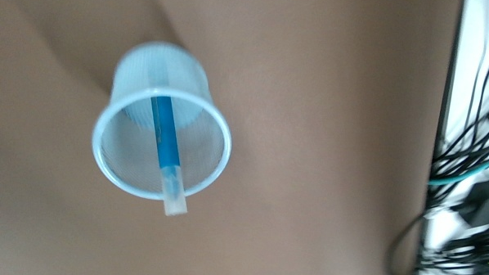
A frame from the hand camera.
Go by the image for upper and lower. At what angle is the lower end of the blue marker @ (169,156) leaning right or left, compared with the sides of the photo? 7° right
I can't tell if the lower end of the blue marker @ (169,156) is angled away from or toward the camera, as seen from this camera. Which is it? Toward the camera
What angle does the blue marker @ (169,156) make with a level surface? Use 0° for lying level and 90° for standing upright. 48°
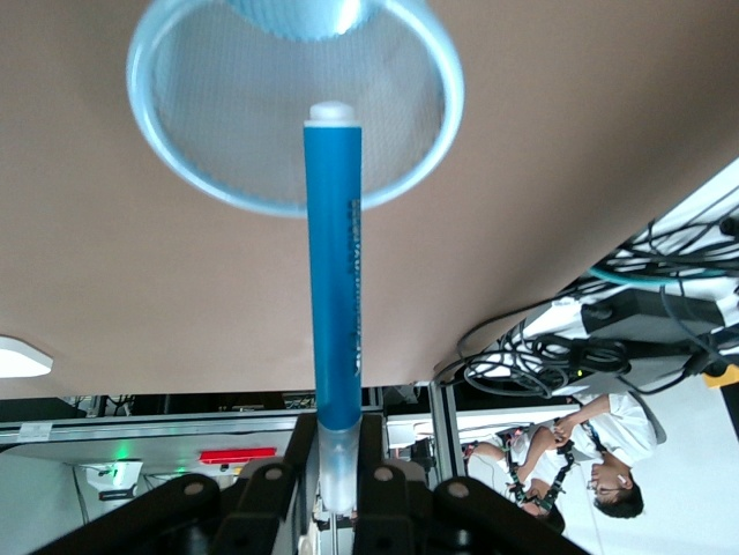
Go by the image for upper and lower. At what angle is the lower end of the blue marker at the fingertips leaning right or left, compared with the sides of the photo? 1° right
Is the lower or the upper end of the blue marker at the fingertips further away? The lower end
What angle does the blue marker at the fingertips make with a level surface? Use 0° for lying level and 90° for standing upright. 41°
